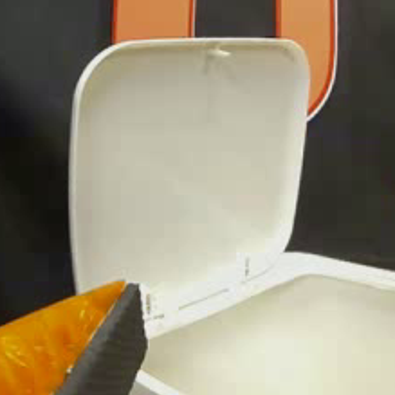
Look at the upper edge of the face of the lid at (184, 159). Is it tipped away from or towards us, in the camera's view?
towards
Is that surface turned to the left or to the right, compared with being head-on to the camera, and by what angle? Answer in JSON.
{"direction": "right", "degrees": 44}
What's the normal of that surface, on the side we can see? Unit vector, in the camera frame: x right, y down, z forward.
[0.68, 0.33, -0.65]
